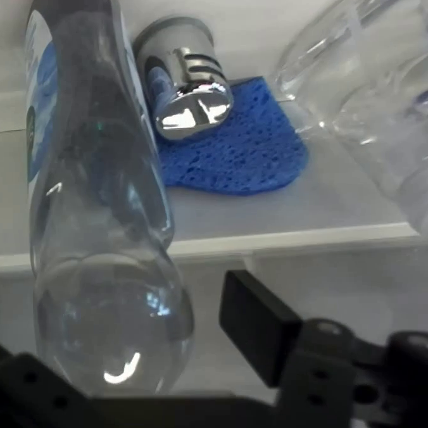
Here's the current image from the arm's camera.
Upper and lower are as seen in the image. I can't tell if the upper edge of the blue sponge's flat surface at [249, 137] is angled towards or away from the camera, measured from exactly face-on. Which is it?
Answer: Away from the camera
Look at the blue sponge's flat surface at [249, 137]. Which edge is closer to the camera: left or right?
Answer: The left edge
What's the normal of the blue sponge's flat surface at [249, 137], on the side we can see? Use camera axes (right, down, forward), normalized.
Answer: (0.26, -0.58, -0.77)
